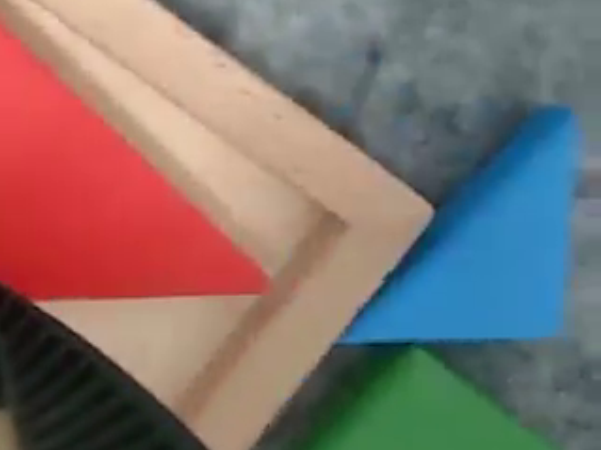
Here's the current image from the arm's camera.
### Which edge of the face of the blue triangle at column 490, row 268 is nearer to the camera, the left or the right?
Left

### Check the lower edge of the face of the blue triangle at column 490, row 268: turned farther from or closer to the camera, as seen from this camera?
Farther

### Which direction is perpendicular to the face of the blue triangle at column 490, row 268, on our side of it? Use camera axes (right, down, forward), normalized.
x=0.33, y=0.22, z=-0.92

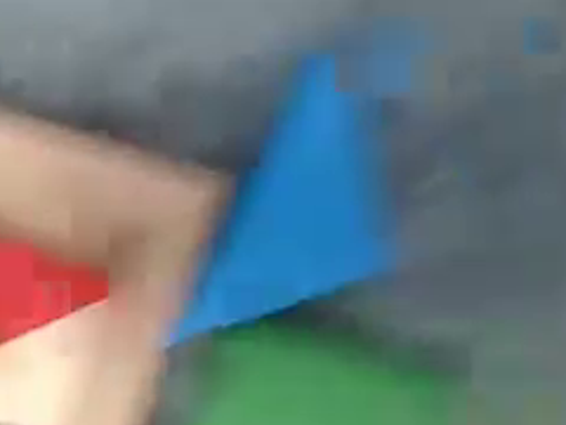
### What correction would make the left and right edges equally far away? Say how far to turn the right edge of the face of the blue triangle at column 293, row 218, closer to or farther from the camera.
Turn it closer to the camera by 13 degrees

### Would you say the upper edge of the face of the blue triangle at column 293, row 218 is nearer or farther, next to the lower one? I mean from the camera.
Nearer

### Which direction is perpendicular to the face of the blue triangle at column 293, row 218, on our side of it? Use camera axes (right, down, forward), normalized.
x=0.22, y=0.19, z=-0.96

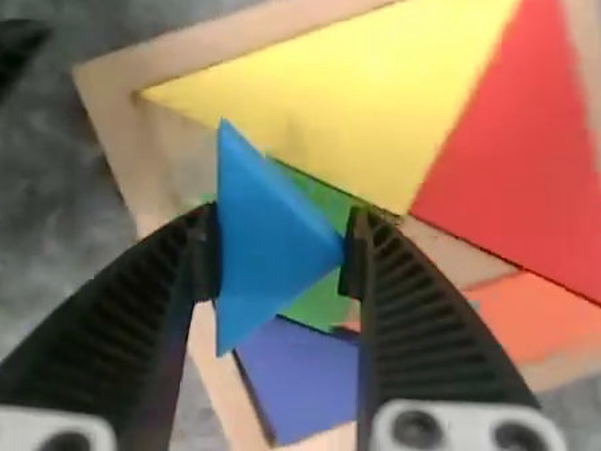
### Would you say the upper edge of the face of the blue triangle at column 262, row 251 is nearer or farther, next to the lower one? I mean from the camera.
Nearer

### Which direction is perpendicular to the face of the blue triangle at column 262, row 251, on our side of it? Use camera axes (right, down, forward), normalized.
x=-0.14, y=0.37, z=-0.92

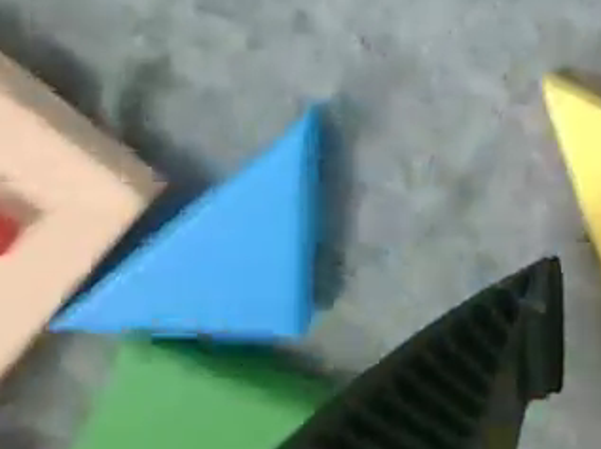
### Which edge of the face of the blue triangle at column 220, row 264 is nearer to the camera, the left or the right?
Right

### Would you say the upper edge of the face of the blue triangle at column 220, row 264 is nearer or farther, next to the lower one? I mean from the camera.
Nearer

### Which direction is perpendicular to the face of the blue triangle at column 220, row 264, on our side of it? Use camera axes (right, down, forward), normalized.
x=-0.16, y=0.34, z=-0.93

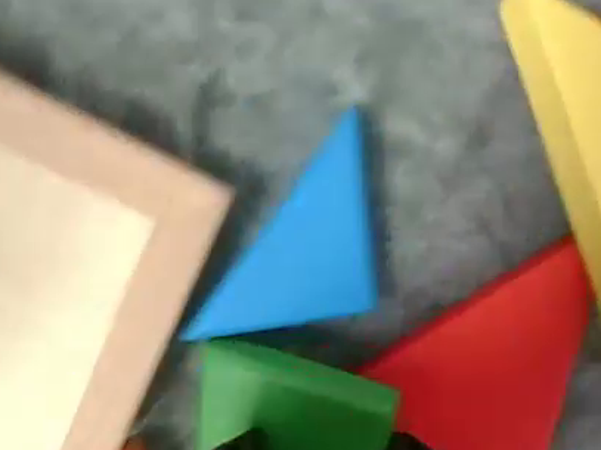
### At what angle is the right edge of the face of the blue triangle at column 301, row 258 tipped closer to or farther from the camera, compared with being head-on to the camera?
Farther by 1 degree

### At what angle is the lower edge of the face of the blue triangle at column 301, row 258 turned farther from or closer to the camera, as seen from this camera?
Farther by 10 degrees

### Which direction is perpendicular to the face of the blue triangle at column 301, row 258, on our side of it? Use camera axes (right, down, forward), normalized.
x=0.01, y=0.13, z=-0.99

